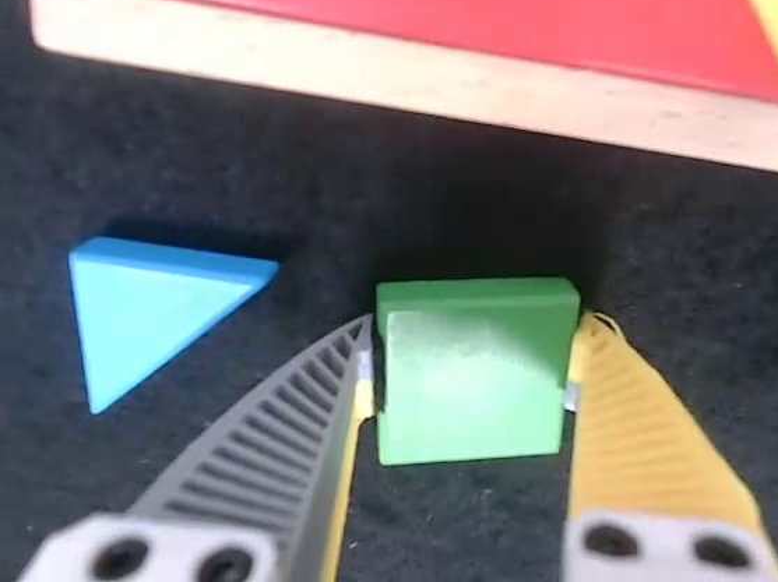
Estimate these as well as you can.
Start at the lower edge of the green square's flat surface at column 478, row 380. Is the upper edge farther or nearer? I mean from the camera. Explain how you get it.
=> Normal (right, down, forward): x=-0.03, y=0.51, z=-0.86
Result: nearer
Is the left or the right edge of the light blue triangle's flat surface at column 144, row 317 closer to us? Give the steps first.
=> Normal (right, down, forward): x=-0.08, y=0.49, z=-0.87
Result: the right edge
